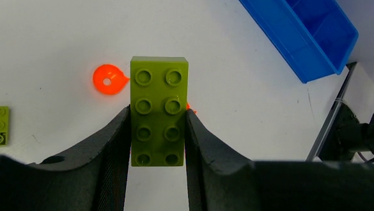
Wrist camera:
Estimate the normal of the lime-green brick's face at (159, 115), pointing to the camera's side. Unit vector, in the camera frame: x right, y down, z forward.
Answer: [0.11, 0.26, -0.96]
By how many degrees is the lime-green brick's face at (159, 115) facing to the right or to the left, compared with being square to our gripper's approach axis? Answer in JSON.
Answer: {"direction": "right", "degrees": 4}
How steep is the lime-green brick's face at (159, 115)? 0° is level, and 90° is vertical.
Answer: 37 degrees
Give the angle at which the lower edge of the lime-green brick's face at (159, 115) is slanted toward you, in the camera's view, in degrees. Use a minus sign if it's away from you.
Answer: -18
